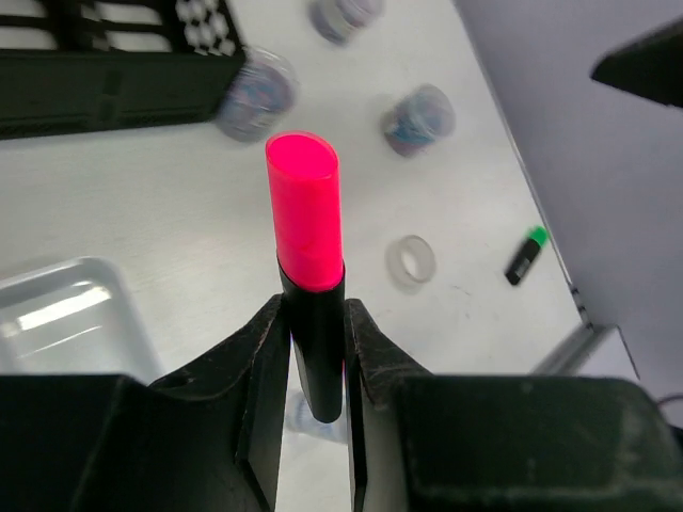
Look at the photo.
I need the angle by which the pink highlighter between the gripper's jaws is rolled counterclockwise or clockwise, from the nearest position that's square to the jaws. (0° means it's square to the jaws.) 1° CCW
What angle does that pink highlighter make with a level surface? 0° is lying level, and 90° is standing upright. 43°
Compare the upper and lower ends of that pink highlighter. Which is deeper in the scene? lower
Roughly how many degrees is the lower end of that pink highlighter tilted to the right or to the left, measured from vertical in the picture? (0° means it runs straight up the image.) 4° right
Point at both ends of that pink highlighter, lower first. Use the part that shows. <324, 422> and <302, 132>
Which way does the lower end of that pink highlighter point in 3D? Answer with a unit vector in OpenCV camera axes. x=0.01, y=0.76, z=0.65
